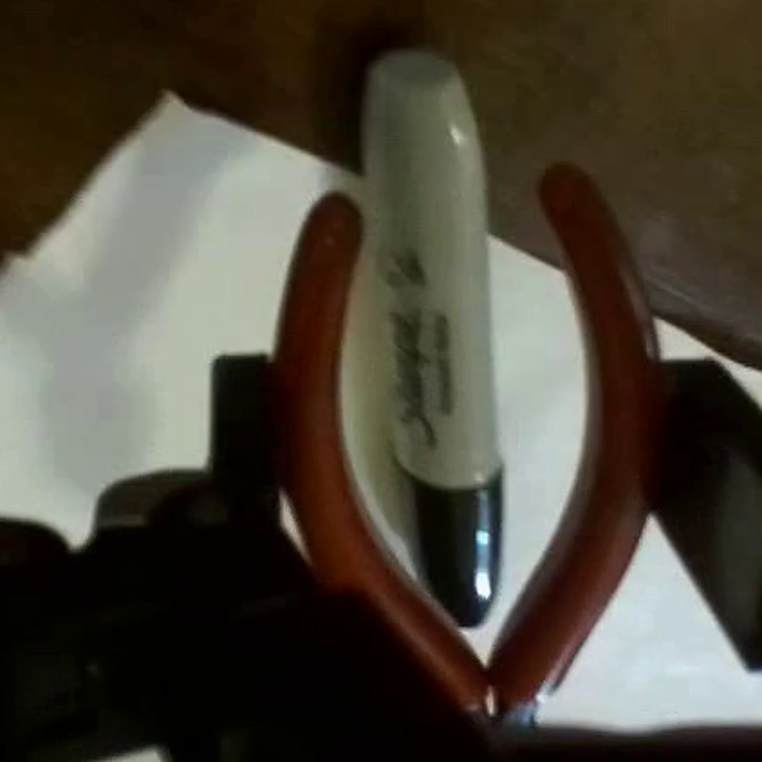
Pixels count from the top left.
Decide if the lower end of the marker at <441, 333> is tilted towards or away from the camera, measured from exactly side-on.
Away from the camera.
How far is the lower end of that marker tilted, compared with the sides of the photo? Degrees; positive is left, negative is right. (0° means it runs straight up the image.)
-4
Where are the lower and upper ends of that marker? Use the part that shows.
<462, 626> and <420, 49>
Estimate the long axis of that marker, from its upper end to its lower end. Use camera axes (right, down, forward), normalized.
(0.08, 0.71, 0.70)
